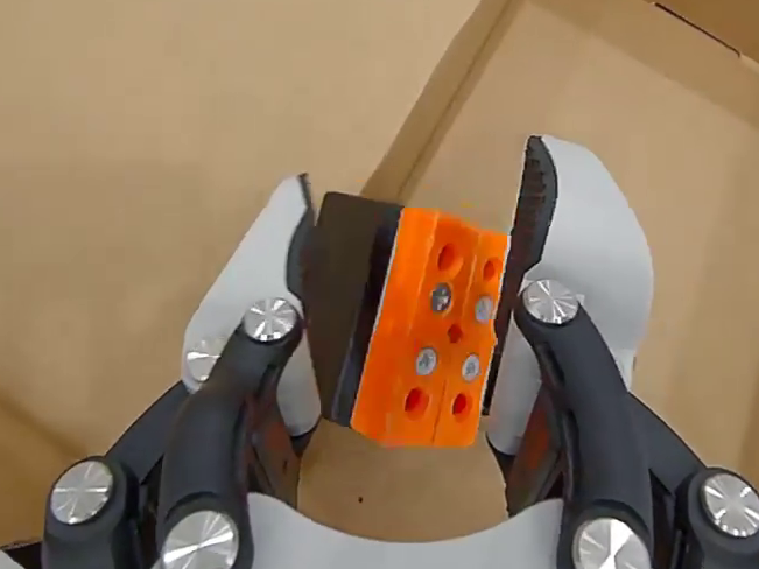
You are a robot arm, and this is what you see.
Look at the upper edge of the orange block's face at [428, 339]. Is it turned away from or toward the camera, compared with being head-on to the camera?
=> toward
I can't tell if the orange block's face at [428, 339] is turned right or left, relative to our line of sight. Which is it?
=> right
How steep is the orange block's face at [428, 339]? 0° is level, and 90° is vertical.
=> 30 degrees
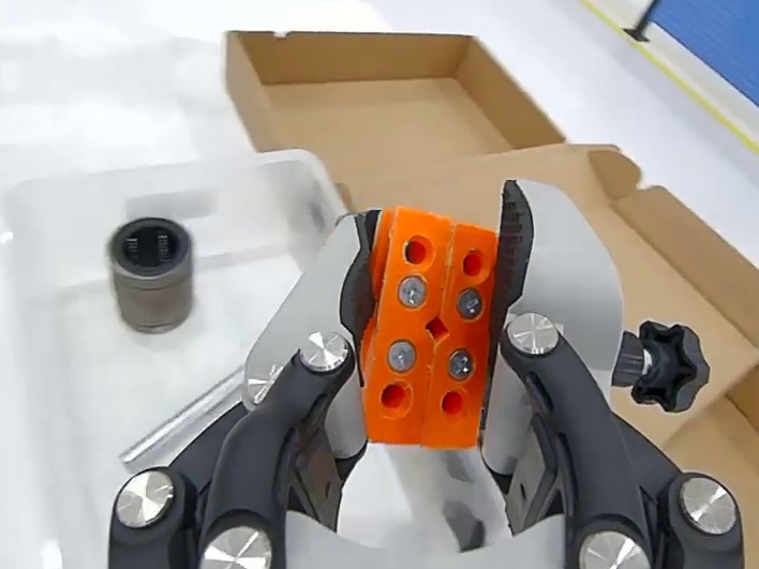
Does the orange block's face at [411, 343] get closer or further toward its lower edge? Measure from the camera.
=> further
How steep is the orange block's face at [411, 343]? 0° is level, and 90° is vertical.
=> 39 degrees
